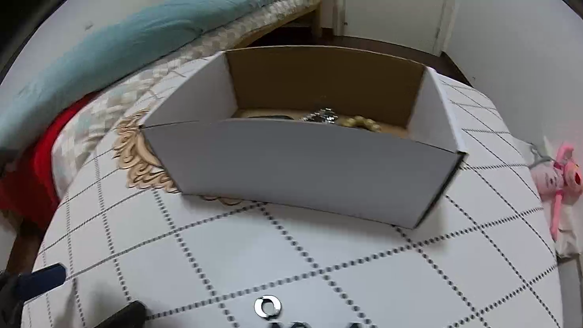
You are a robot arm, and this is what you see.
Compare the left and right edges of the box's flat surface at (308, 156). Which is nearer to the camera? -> right
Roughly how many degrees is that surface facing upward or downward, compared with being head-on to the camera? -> down by 44 degrees
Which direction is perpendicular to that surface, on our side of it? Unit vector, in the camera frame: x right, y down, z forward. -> [-0.25, 0.71, -0.66]
